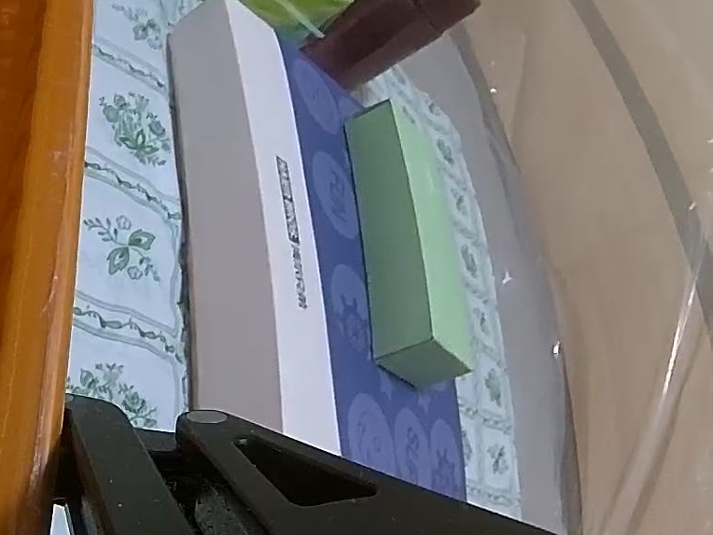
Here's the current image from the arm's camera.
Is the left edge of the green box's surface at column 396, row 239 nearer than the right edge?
No.
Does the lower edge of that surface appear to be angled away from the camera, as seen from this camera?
No.
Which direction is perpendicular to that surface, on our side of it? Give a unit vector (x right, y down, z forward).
x=-0.44, y=-0.38, z=-0.81
